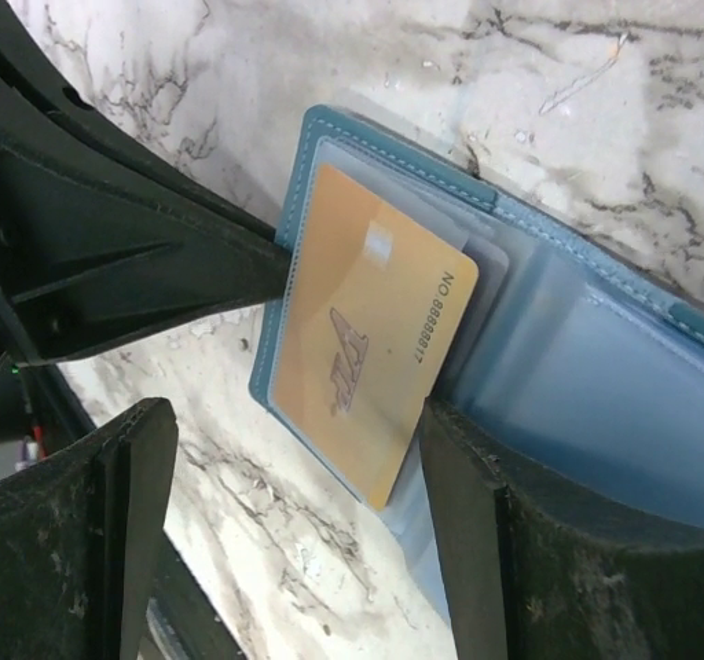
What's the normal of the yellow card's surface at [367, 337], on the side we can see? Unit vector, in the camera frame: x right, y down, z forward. x=-0.73, y=0.20, z=-0.66
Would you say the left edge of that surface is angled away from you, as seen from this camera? yes
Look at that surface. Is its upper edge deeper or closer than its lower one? closer
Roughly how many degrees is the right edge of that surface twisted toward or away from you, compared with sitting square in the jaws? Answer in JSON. {"direction": "toward", "degrees": 50}
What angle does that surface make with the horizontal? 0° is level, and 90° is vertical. 2 deg
